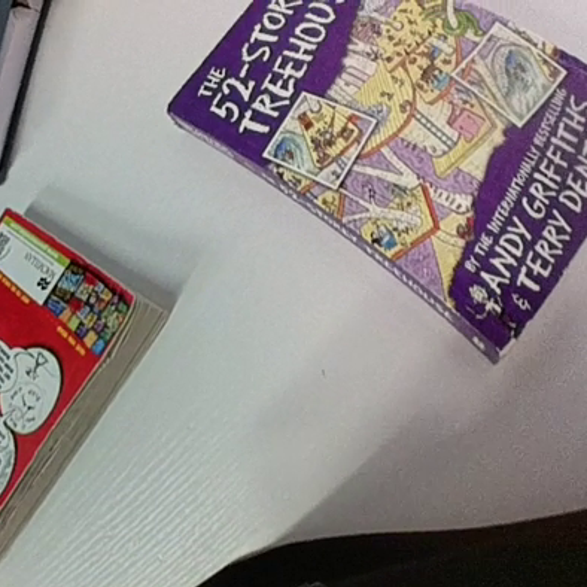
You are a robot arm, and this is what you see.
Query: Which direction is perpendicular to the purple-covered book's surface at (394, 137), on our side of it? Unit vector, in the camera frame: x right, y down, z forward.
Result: (-0.25, -0.27, -0.93)
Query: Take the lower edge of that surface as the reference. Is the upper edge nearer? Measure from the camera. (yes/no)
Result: No
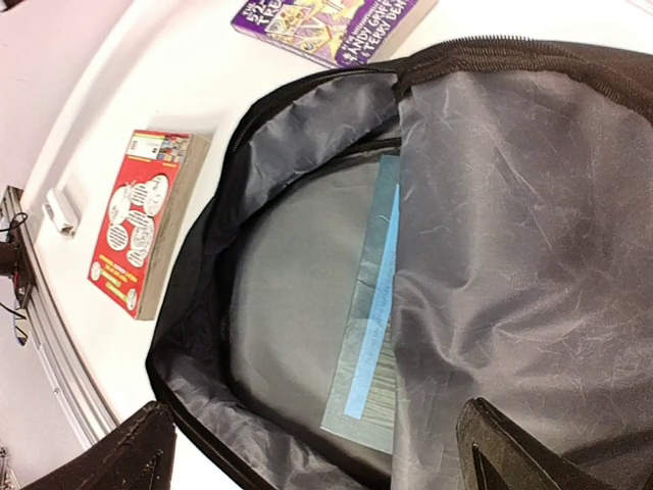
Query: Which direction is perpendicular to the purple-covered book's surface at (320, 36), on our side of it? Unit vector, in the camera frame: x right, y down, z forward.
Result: (-0.37, -0.13, -0.92)
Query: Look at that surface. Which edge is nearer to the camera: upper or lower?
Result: Lower
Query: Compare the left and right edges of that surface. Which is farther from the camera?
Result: Left
